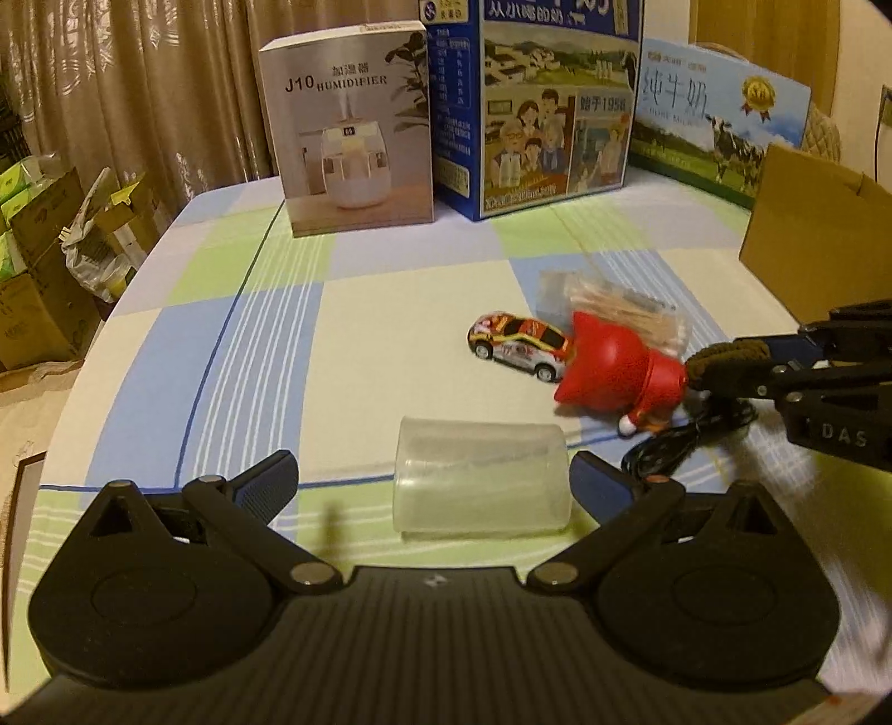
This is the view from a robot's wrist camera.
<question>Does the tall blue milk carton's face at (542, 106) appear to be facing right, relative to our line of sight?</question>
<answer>Yes.</answer>
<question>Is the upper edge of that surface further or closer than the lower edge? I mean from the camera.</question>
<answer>Closer.</answer>
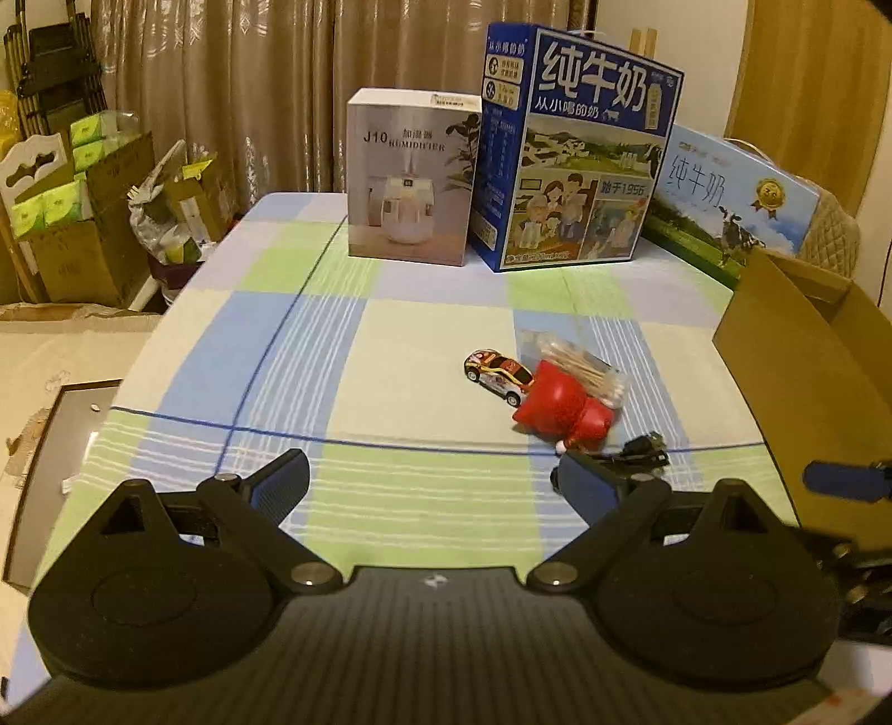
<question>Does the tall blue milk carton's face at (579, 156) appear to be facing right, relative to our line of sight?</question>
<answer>Yes.</answer>
